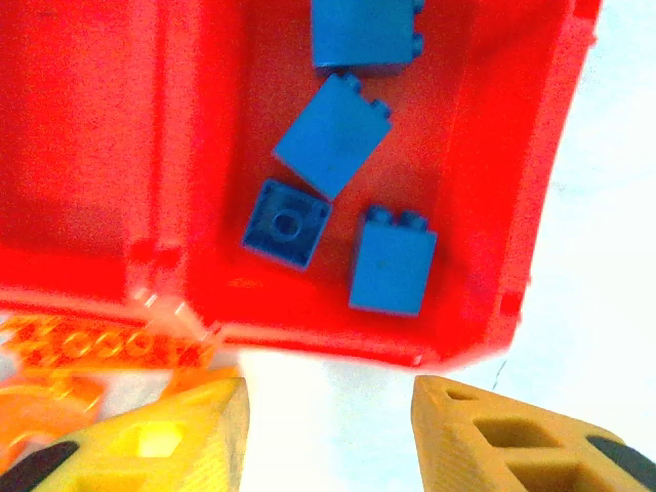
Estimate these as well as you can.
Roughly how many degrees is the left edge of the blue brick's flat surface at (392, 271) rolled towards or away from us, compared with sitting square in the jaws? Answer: 0 degrees.
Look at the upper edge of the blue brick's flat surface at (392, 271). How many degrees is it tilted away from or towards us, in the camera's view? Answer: Towards by 15 degrees.
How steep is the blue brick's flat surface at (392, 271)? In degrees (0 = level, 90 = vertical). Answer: 4 degrees.
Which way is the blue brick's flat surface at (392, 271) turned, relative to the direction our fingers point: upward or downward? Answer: Up.
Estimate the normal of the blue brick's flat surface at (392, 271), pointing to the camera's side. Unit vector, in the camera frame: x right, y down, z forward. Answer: [0.01, 0.20, -0.98]
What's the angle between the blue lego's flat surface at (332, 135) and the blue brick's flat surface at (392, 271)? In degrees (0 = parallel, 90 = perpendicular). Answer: 1 degree.
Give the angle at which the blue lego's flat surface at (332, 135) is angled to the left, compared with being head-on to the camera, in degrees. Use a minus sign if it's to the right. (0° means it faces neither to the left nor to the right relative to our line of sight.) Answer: -1
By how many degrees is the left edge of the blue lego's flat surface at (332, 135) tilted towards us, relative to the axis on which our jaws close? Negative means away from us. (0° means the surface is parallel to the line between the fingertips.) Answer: 0
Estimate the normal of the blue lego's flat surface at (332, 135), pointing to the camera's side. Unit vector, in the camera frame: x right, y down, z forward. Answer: [0.01, 0.21, -0.98]
